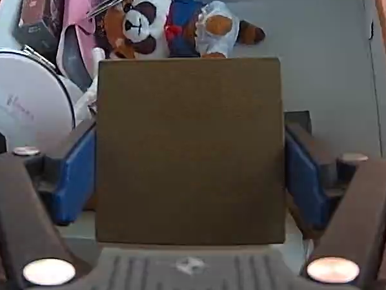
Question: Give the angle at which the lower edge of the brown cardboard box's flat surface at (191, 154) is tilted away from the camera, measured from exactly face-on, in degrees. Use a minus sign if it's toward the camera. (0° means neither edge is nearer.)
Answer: 1

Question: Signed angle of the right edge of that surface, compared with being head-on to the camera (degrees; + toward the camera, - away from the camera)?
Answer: 5

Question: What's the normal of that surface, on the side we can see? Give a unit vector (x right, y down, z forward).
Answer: (-0.08, 0.00, -1.00)

